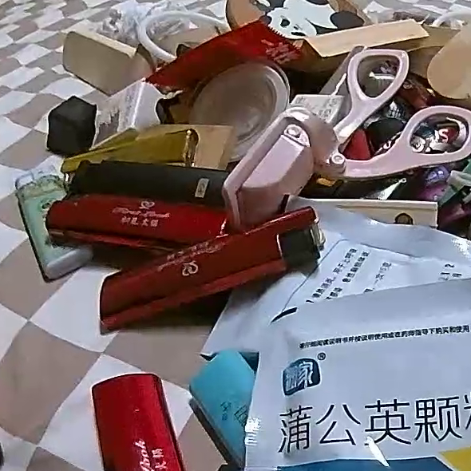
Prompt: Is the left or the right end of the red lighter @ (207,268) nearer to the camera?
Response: The right end

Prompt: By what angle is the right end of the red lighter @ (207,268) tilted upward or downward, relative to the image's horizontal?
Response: Upward by 19 deg

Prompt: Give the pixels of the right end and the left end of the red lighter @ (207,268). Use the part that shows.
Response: (320,231) and (96,309)

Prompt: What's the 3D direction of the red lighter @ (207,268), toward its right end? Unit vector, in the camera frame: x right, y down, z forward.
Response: (0.94, -0.30, -0.17)

